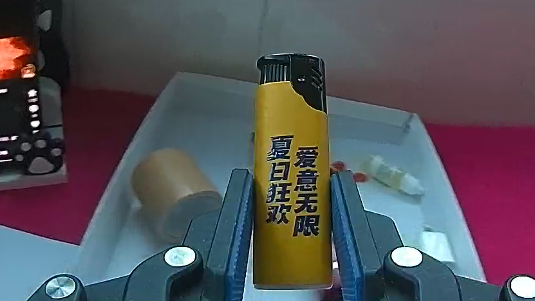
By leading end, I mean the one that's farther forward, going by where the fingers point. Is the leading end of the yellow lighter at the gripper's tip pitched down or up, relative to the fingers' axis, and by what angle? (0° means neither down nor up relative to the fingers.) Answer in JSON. {"direction": "up", "degrees": 45}
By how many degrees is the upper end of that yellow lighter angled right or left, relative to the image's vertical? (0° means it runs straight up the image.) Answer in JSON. {"direction": "left", "degrees": 2}
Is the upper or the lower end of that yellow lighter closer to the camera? lower
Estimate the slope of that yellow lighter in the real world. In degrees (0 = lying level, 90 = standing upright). 29 degrees
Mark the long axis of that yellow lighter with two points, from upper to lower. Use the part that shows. column 288, row 53 and column 297, row 290
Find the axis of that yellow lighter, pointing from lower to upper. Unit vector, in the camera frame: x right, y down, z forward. [-0.01, -0.93, 0.36]
